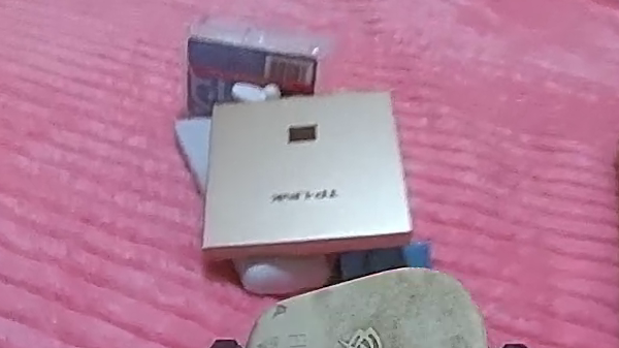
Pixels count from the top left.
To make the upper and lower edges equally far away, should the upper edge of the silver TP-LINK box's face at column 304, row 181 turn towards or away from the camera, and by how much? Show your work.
Normal (right, down, forward): (-0.09, -0.68, -0.73)
Result: turn it 43° towards the camera
